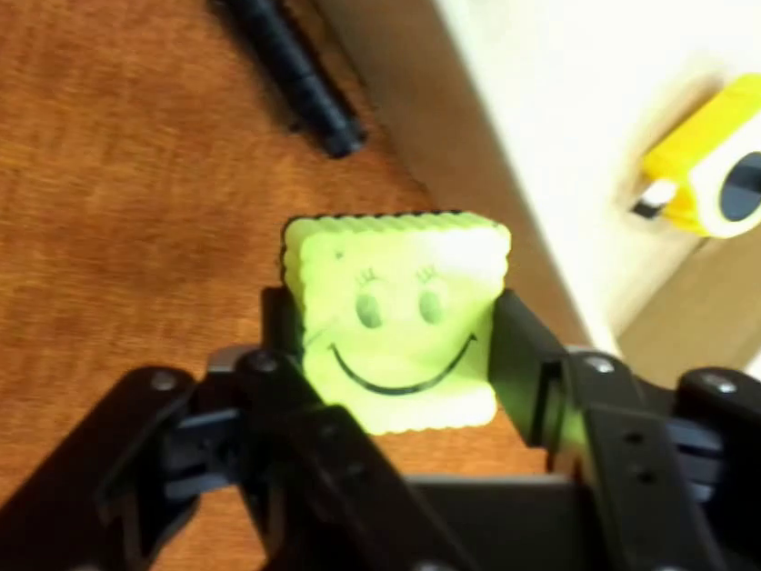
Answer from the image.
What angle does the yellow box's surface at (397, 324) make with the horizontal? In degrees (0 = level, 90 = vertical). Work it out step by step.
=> Normal (right, down, forward): (0.31, 0.21, -0.93)
Up: (0.56, 0.32, -0.76)
Result: 19 degrees
